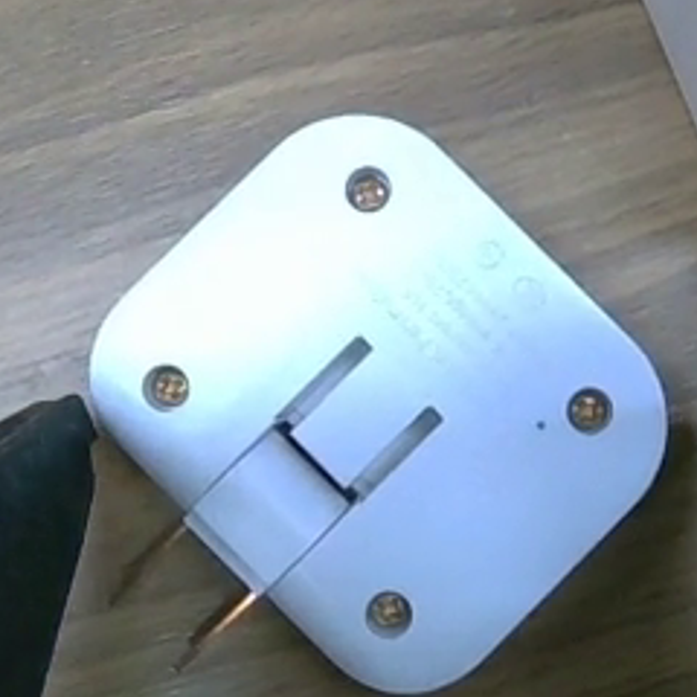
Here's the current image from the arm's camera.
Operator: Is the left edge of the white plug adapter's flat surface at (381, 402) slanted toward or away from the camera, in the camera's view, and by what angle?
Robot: away by 1°
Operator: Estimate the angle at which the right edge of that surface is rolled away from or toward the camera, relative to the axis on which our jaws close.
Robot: away by 2°
